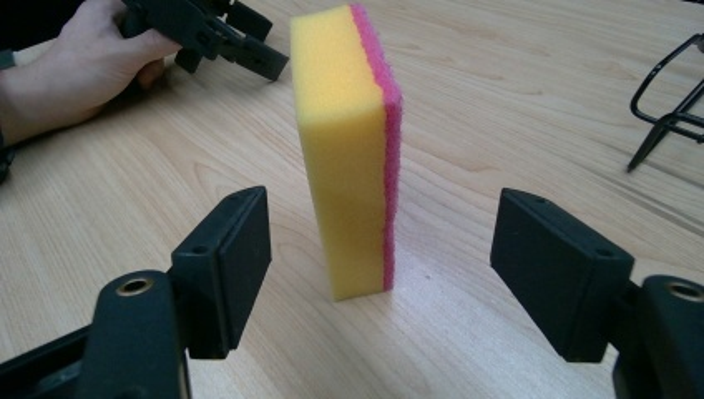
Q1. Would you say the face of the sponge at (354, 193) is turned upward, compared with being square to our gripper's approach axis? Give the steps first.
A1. Normal (right, down, forward): (0.15, 0.74, -0.65)
Fingers: (-0.01, -0.31, 0.95)
Result: No.

